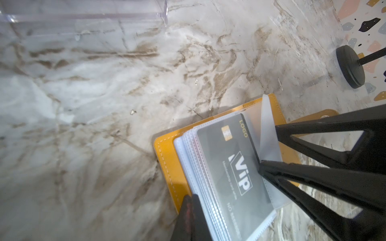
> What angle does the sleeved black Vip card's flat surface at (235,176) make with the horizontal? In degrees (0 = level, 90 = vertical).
1°.
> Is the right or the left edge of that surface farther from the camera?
The right edge.
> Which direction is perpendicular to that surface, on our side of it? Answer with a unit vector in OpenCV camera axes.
x=0.46, y=-0.24, z=-0.86
